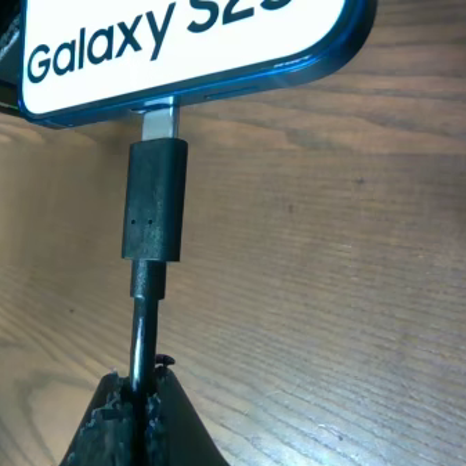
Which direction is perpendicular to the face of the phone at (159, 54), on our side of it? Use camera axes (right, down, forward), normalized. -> (-0.38, -0.03, -0.92)
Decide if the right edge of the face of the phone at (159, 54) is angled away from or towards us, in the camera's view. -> towards us
